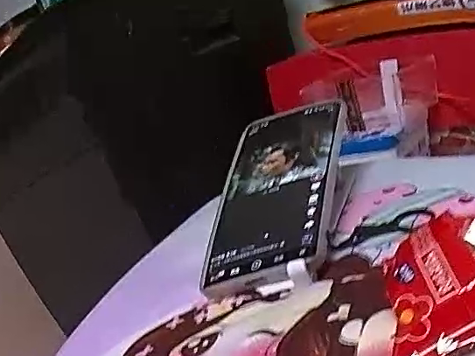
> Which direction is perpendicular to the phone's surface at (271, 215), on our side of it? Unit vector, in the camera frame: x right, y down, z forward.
x=-0.46, y=-0.69, z=-0.56
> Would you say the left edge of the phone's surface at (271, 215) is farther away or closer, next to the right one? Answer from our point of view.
Farther away.
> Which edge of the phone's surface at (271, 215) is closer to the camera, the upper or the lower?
The lower edge.
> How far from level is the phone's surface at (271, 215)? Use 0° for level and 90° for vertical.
21°.
